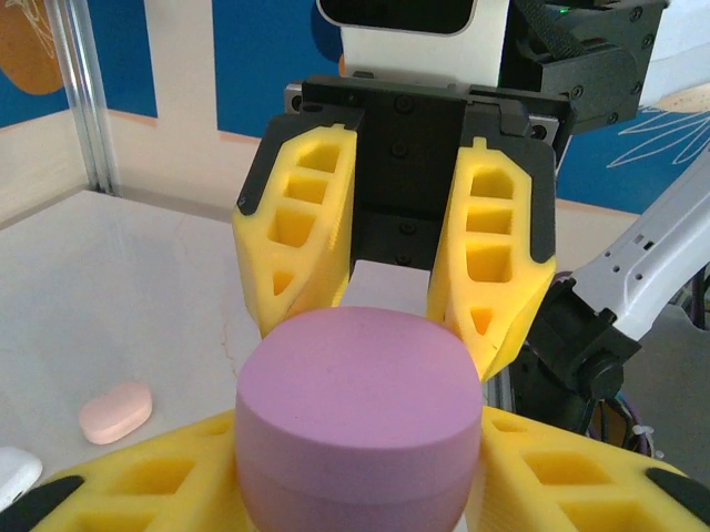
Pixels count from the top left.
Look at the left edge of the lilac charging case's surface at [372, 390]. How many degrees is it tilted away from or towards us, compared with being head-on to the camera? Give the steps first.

Normal (right, down, forward): x=0.06, y=-0.92, z=-0.38
Result: towards us by 8 degrees

